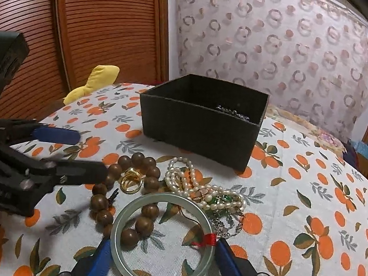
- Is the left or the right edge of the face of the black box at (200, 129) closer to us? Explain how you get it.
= Normal (right, down, forward): x=-0.47, y=0.47, z=-0.75
Result: Right.
